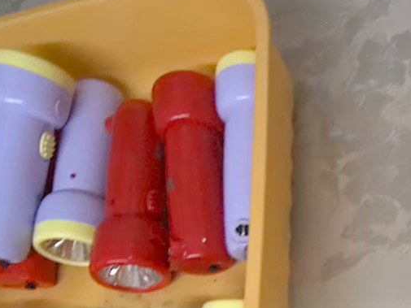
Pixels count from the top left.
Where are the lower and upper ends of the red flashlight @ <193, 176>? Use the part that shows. <198, 274> and <186, 70>
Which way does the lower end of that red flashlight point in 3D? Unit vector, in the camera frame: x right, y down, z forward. x=0.01, y=0.89, z=-0.46
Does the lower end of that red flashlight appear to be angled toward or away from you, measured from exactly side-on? Toward.
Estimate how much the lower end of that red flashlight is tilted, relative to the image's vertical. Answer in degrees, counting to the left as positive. -3
